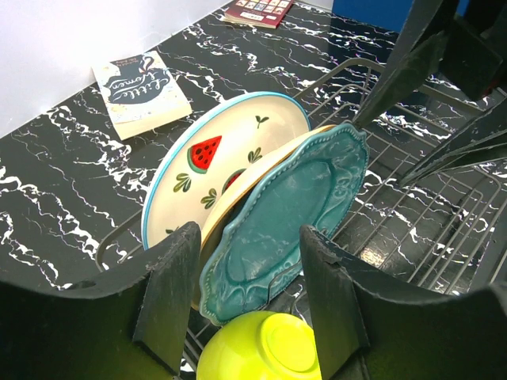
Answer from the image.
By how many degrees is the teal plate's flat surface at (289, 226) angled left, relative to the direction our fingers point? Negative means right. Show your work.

Normal (right, down, forward): (0.58, 0.53, -0.62)
Fingers: (0.01, -0.76, 0.66)
Result: -36

